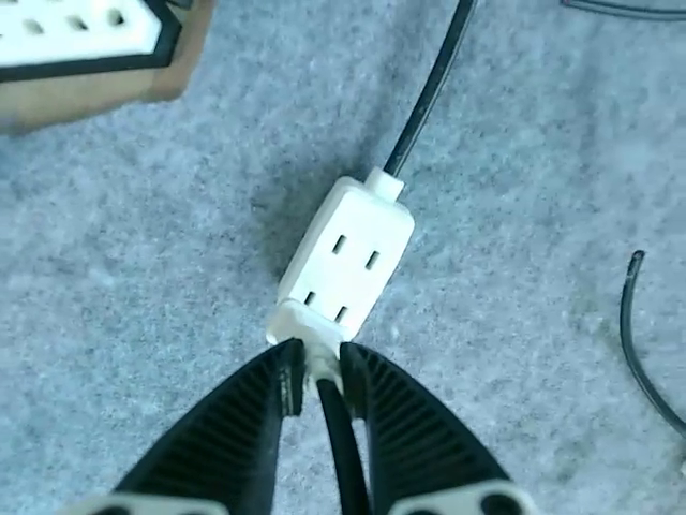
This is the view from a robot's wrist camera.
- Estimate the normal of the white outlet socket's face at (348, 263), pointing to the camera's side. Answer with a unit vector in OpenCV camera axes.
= [0.14, 0.29, -0.95]
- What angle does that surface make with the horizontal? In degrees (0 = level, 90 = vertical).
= 5°.
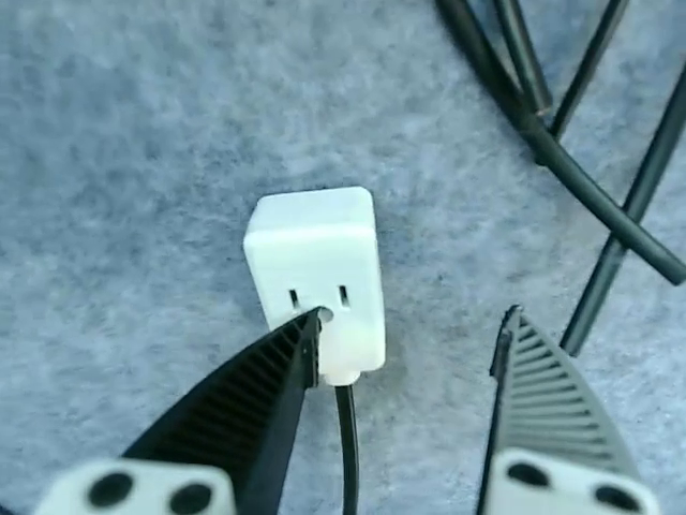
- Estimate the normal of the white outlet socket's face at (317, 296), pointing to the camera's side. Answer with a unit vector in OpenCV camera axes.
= [0.04, 0.59, -0.81]
